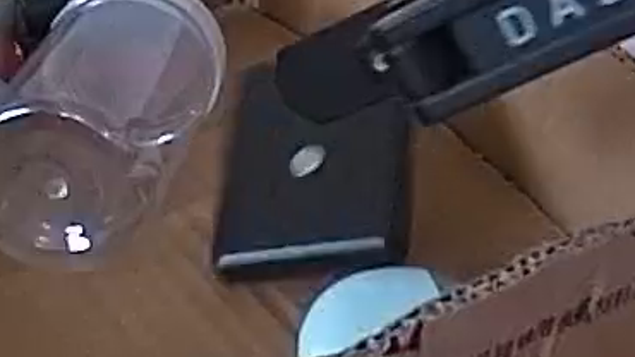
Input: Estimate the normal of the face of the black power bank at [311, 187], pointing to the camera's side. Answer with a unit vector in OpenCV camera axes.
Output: x=-0.07, y=-0.78, z=-0.62
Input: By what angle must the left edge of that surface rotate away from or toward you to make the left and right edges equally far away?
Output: turn it 7 degrees toward me
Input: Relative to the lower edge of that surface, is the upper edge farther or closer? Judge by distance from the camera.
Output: farther
